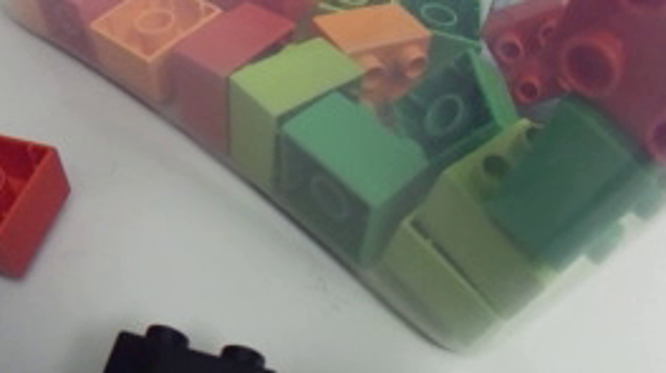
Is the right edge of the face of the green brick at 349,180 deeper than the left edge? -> no
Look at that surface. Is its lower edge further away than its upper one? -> yes
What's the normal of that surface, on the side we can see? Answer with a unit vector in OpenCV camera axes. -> [-0.66, 0.56, -0.51]
